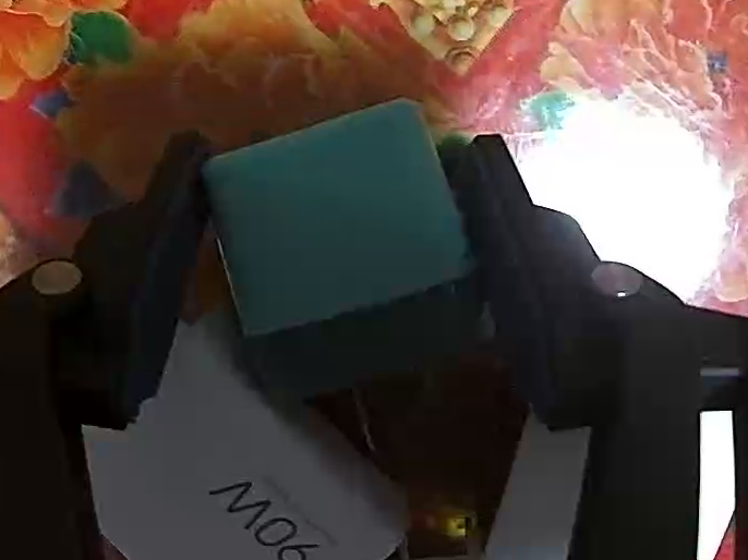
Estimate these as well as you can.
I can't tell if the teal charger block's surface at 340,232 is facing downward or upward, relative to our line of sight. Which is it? up
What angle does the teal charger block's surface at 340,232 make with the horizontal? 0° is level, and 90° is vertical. 16 degrees
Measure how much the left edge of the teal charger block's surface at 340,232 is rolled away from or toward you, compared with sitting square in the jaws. away by 5 degrees
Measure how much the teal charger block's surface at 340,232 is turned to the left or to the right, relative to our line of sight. left by 4 degrees
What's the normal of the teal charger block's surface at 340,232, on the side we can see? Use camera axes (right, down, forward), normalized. x=-0.02, y=-0.12, z=-0.99
